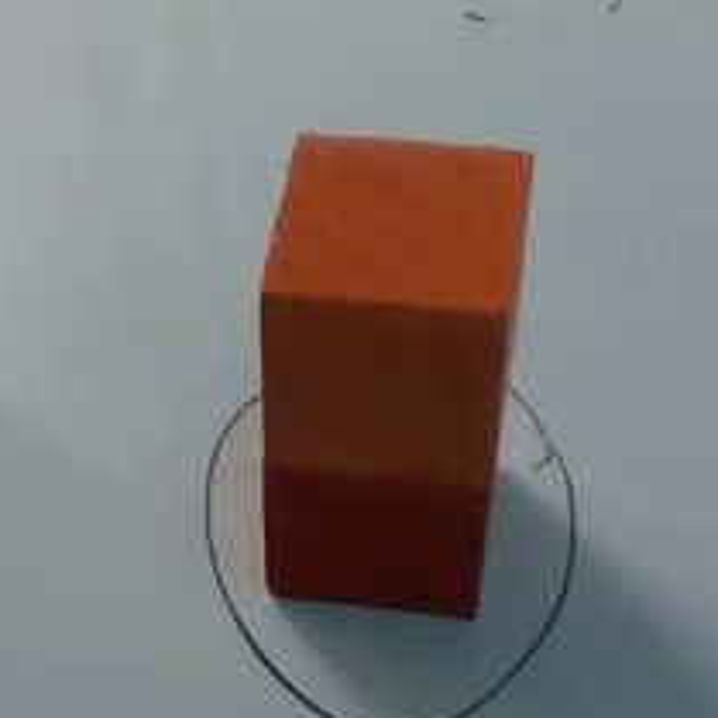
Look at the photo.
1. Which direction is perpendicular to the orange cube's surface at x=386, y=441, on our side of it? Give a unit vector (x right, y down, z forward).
(-0.15, 0.72, -0.68)
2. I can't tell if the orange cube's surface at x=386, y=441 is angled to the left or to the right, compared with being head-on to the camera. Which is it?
Left
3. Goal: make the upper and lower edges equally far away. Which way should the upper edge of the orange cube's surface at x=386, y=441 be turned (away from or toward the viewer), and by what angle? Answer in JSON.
{"turn": "away", "degrees": 49}
